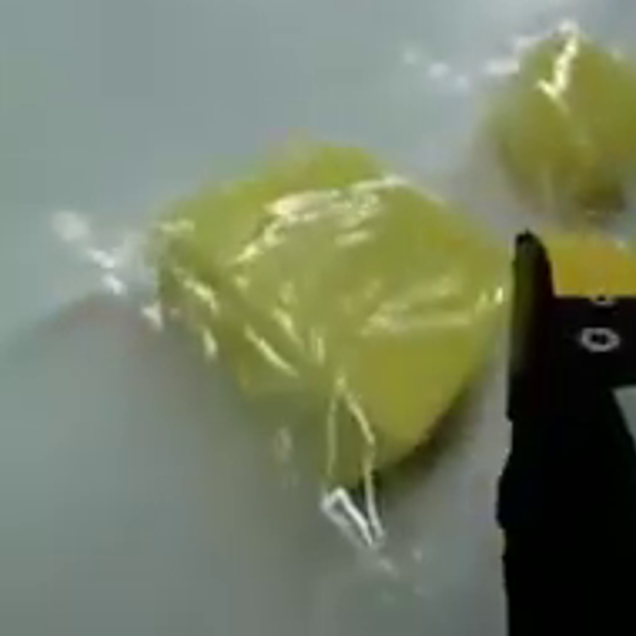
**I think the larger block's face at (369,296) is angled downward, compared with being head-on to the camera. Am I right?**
no

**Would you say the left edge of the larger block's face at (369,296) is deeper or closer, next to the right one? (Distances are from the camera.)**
closer

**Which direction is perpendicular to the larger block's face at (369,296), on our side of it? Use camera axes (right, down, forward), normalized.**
[0.33, -0.51, -0.80]

